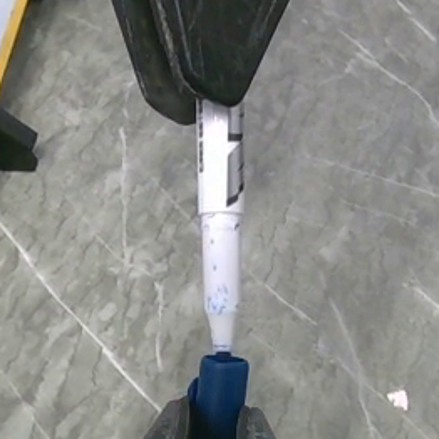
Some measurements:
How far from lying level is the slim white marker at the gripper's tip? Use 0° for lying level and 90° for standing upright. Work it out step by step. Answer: Ends: upper column 220, row 101; lower column 221, row 352
Axis, lower to upper (right, down, forward): x=0.00, y=-1.00, z=0.05
Up: x=-0.04, y=-0.65, z=-0.75
Result: 38°
